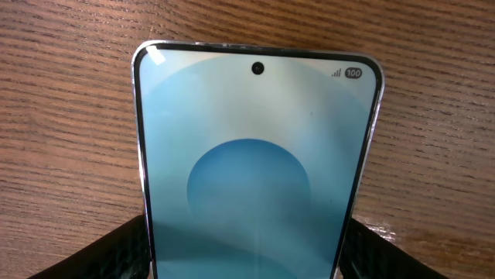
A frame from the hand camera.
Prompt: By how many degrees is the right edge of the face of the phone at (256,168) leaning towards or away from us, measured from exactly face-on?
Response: 4° away from us.

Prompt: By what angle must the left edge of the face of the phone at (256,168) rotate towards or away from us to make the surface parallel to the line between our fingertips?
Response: Turn it 2° away from us.

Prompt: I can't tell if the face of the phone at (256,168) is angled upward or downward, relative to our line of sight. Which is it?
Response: Downward.

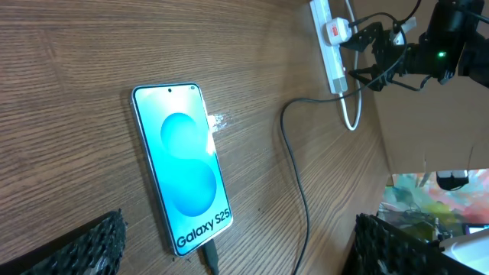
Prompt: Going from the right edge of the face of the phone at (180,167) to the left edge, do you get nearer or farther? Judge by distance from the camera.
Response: Nearer.

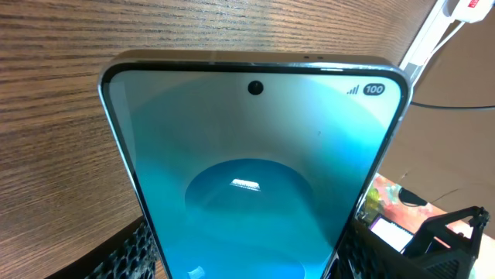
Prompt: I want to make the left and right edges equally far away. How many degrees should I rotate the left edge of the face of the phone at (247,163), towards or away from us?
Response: Turn it 1° towards us.

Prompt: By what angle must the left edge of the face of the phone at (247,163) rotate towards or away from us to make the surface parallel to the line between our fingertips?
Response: Turn it 1° towards us.

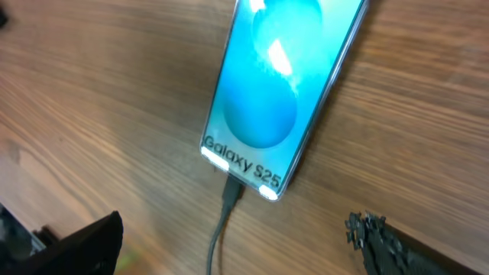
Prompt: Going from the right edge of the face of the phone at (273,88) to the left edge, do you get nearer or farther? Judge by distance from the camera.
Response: Farther.

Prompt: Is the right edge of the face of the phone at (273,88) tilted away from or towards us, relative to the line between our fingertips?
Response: Towards us.

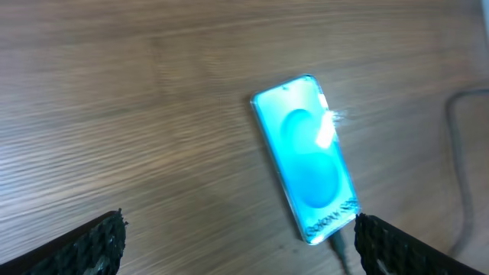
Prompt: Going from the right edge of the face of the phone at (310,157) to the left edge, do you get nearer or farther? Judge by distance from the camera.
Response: Nearer.

